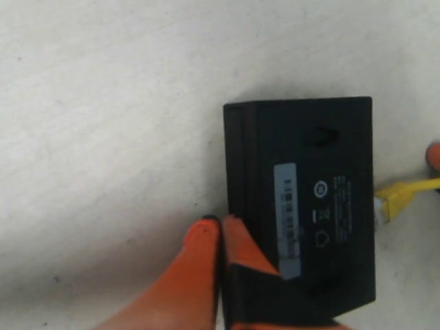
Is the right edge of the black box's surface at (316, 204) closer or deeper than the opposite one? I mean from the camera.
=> deeper
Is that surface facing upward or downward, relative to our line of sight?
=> down
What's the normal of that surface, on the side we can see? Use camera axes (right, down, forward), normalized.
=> (0.42, 0.09, -0.90)
